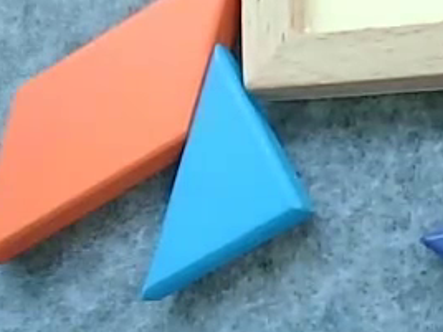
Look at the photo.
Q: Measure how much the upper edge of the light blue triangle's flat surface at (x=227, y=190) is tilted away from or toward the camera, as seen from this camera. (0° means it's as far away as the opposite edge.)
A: Away by 9°.
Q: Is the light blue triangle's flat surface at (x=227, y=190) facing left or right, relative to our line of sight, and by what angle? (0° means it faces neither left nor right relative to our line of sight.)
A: Left by 24°.
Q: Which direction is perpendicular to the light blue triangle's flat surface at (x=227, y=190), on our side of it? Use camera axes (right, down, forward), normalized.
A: (-0.41, -0.17, -0.90)
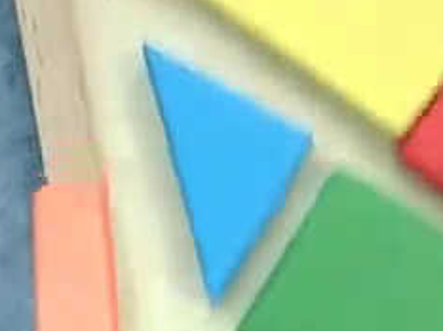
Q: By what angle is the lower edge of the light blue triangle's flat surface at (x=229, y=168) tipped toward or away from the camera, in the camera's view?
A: Toward by 2°.
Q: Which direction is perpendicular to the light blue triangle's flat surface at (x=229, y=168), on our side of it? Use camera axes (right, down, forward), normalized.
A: (-0.04, -0.04, -1.00)
